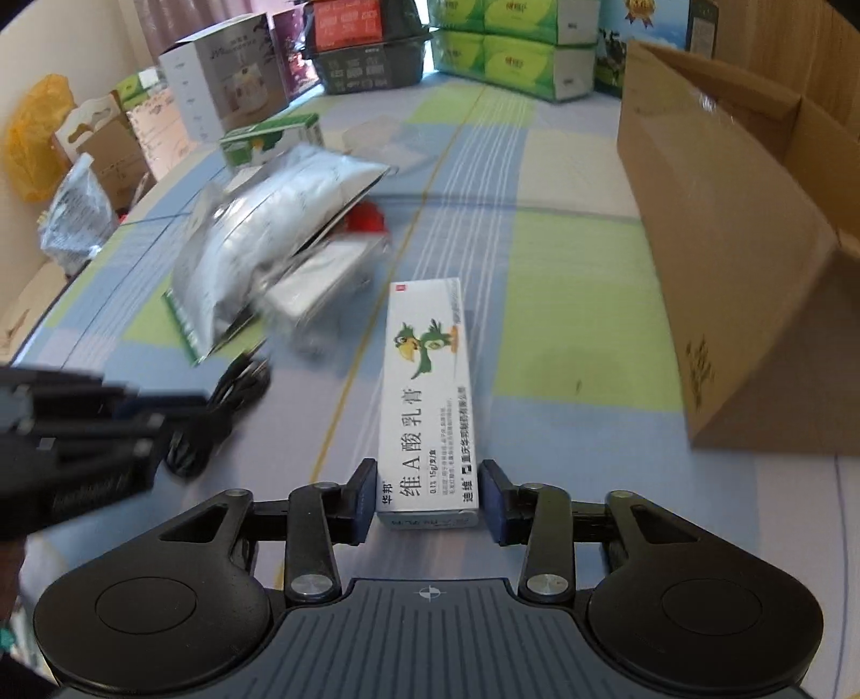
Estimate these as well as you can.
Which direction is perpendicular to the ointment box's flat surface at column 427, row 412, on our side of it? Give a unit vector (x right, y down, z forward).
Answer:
(-0.12, -0.63, -0.77)
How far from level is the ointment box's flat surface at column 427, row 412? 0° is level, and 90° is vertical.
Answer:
2 deg
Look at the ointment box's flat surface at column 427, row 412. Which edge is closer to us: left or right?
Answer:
The right edge
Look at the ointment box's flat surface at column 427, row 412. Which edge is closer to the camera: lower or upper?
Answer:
The lower edge
